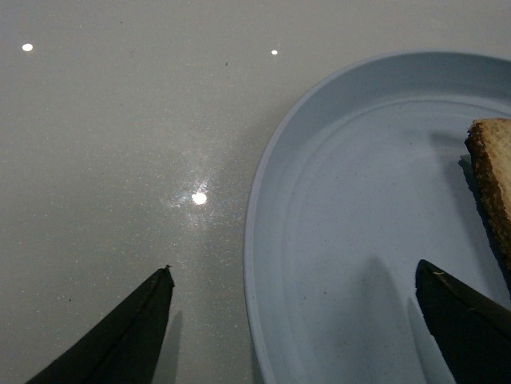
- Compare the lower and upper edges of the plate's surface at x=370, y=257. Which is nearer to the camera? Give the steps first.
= Normal (right, down, forward): x=0.08, y=-0.50, z=-0.86
Result: The lower edge.
